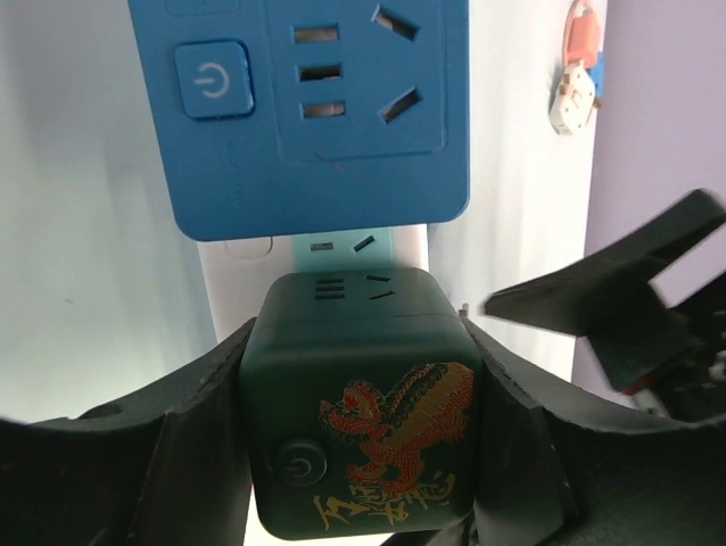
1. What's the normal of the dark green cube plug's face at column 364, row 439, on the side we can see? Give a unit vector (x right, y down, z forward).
x=0.05, y=0.28, z=-0.96
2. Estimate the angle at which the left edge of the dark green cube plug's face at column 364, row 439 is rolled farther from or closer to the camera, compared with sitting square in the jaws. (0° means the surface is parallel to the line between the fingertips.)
closer by 3°
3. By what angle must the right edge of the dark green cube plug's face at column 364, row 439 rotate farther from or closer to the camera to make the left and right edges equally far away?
turn it closer to the camera by 4°
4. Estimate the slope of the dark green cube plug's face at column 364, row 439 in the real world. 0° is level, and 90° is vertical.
48°
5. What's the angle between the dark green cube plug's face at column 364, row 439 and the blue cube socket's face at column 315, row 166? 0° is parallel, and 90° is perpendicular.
4°
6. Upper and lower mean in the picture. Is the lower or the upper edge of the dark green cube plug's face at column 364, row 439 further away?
lower
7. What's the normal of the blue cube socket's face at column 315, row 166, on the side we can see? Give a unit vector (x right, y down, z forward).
x=0.02, y=0.33, z=-0.94
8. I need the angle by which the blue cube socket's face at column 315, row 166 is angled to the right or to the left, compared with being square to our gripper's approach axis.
right by 2°
